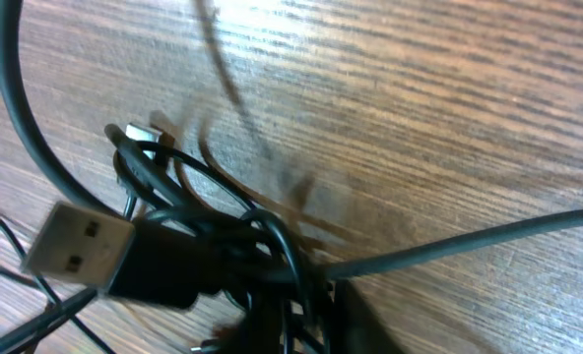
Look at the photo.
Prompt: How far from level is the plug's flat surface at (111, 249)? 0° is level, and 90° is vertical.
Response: 58 degrees

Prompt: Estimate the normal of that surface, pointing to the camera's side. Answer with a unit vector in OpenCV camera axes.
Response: (0.53, 0.01, -0.85)

